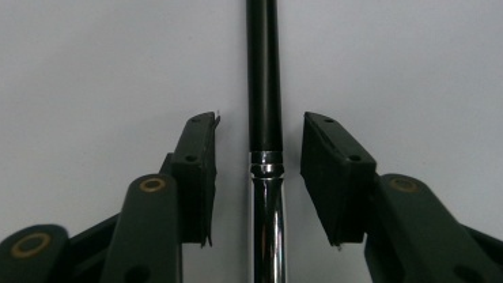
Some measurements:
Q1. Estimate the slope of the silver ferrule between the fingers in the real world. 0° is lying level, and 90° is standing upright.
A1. 2°

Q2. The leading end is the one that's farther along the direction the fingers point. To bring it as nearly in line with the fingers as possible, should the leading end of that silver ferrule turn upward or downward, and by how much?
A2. Turn it 64° down

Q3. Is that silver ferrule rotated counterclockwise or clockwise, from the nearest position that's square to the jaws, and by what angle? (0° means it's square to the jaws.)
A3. 1° CW

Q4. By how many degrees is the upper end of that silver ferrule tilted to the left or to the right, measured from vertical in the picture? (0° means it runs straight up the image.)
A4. 0°

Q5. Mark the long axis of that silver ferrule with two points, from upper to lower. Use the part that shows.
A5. (x=267, y=151) and (x=268, y=282)

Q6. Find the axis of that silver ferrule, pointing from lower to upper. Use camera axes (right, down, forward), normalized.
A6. x=0.00, y=-1.00, z=0.07

